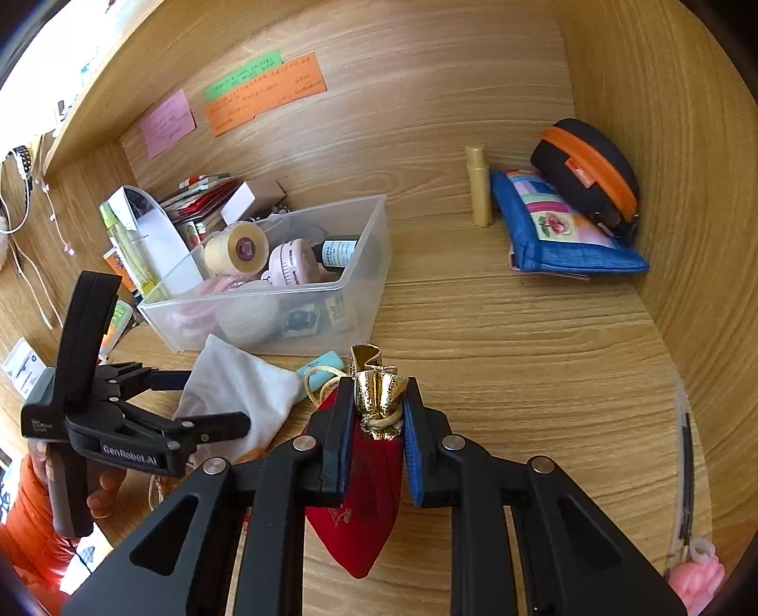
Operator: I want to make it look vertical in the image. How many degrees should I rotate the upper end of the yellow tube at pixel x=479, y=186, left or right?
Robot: turn it right by 6 degrees
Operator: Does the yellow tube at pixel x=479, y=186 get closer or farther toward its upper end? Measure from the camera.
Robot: closer
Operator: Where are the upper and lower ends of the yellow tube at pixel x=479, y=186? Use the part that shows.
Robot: x=474, y=145 and x=483, y=227
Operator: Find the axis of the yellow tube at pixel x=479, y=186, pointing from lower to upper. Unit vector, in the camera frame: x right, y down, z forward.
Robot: x=-0.24, y=-0.74, z=-0.63
